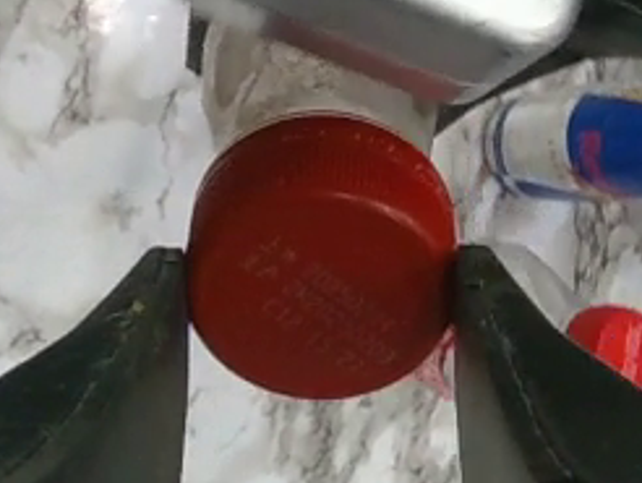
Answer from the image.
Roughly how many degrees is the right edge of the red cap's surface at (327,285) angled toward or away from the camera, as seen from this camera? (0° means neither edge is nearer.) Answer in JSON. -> {"direction": "away", "degrees": 1}
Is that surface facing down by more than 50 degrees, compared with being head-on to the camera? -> nope
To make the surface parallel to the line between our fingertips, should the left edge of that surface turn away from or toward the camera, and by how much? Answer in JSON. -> {"turn": "away", "degrees": 3}
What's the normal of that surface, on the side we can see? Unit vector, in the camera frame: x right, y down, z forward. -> x=0.01, y=0.50, z=-0.87
